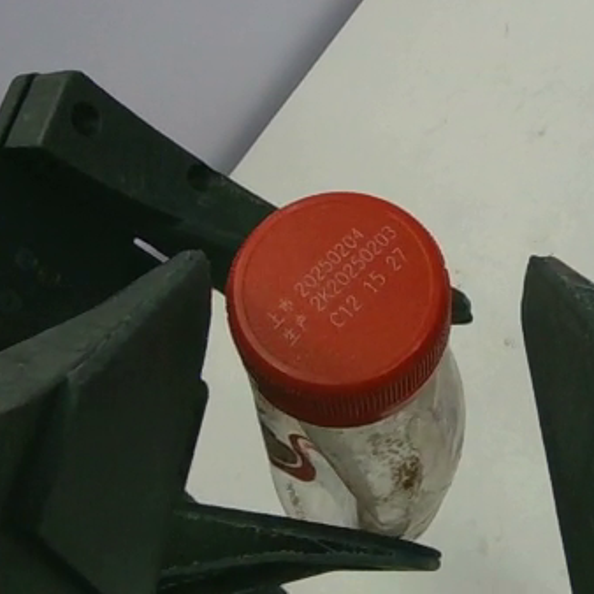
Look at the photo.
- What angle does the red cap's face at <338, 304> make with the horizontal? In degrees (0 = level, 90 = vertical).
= 22 deg
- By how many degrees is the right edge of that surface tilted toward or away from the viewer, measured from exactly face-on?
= toward by 6 deg
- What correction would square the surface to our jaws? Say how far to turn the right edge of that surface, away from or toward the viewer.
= turn it away from the viewer by 3 deg
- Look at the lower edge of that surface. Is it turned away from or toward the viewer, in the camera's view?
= toward
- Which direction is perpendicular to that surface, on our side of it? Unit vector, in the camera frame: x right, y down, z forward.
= x=-0.15, y=-0.35, z=-0.93
